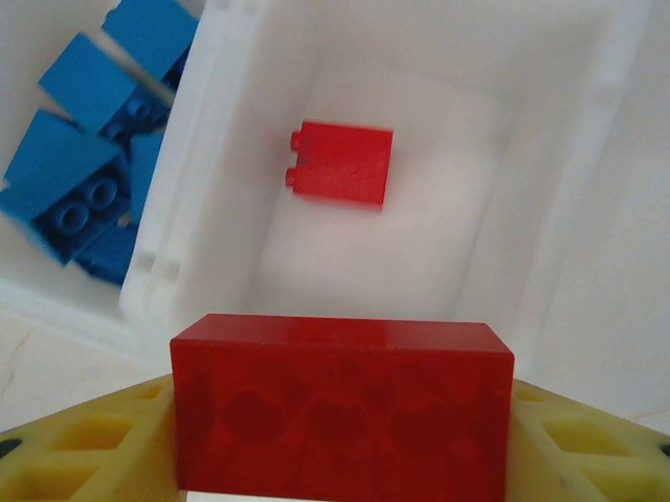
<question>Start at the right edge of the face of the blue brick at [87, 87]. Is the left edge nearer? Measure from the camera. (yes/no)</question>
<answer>no</answer>
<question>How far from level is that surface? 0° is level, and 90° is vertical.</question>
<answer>3°</answer>
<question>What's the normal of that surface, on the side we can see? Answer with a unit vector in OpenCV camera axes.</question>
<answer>[-0.07, -0.02, -1.00]</answer>
